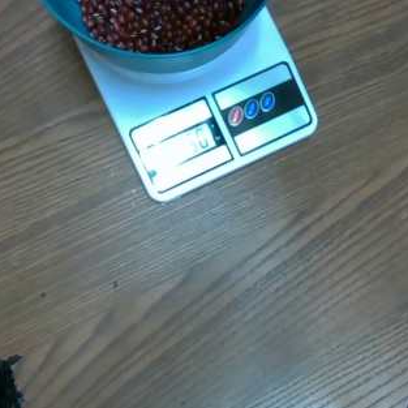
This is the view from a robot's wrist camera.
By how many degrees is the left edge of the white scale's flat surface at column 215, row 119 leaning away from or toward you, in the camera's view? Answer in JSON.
{"direction": "toward", "degrees": 4}
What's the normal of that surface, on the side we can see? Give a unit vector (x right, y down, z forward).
[0.05, -0.05, -1.00]
